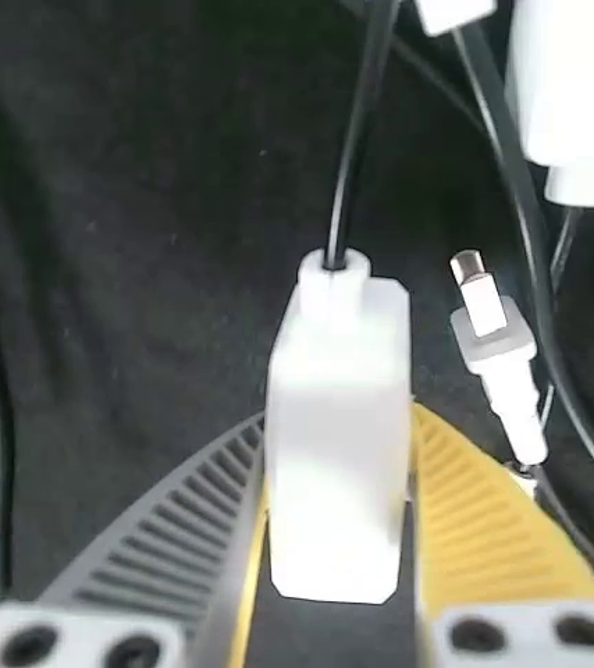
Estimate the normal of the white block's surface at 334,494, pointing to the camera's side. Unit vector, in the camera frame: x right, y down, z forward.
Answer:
(-0.12, 0.33, -0.94)
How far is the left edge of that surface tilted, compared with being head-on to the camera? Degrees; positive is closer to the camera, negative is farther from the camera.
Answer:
-4
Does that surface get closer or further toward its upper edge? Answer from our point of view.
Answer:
Closer.
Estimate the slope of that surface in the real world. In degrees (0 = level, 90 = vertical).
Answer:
11 degrees.
